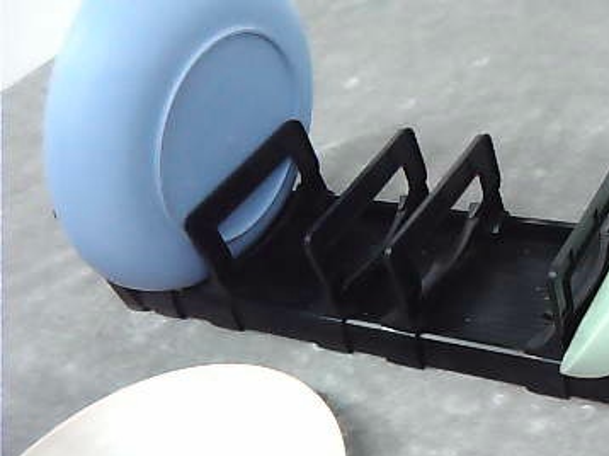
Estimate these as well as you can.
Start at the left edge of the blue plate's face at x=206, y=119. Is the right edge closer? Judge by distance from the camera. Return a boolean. False
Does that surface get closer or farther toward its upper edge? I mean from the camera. Closer
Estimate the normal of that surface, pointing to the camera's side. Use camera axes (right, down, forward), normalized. x=0.79, y=0.33, z=-0.52
